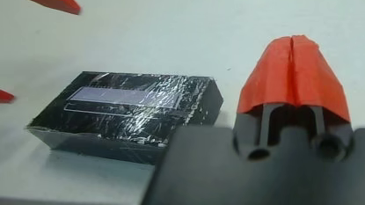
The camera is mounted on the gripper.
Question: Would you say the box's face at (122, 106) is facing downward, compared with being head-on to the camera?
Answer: no

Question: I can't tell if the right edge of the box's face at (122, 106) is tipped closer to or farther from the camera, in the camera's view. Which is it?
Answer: closer

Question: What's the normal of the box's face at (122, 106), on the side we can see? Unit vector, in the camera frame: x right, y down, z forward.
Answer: [-0.35, -0.62, -0.70]

